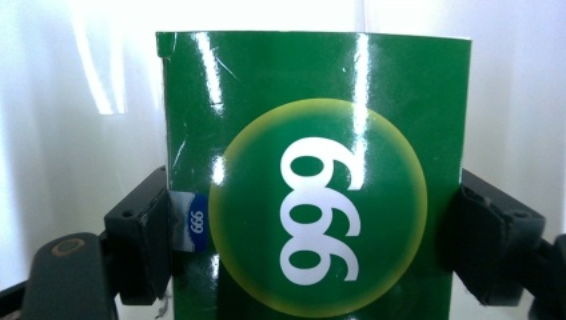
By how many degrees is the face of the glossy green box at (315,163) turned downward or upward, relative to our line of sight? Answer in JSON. {"direction": "down", "degrees": 8}
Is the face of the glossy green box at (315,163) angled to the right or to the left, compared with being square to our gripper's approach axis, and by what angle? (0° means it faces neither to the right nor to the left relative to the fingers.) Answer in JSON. {"direction": "right", "degrees": 2}
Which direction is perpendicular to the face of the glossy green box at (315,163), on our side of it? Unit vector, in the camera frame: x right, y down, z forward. x=0.04, y=0.13, z=-0.99
